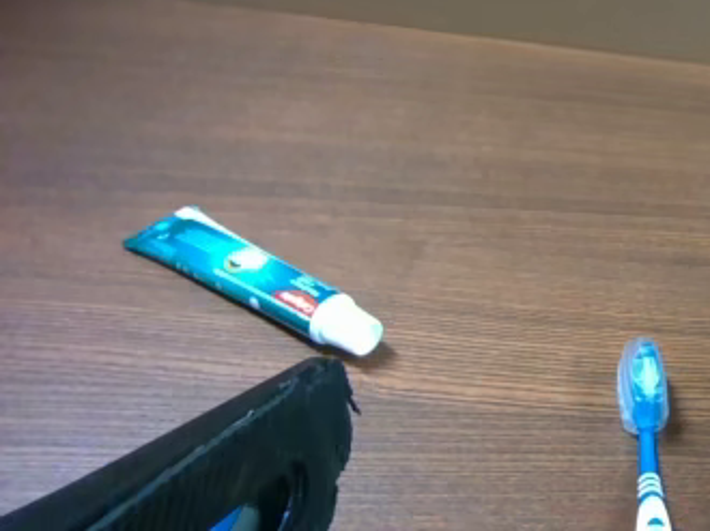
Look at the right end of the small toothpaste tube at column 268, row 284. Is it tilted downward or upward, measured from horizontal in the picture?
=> Downward.
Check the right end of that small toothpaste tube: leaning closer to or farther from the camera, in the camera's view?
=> Closer to the camera.
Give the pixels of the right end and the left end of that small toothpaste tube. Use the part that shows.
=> column 377, row 344 and column 146, row 217
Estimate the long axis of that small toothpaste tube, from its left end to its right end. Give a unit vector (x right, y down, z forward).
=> [0.66, 0.37, -0.65]
